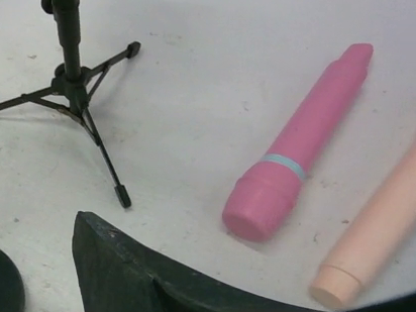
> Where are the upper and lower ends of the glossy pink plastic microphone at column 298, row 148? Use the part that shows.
column 366, row 44 and column 239, row 238
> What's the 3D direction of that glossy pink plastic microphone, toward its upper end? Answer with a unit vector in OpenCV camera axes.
[0.45, -0.67, 0.59]
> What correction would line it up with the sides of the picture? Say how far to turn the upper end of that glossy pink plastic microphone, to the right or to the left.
turn it 33 degrees to the left
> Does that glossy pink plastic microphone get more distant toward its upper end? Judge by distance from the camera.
yes
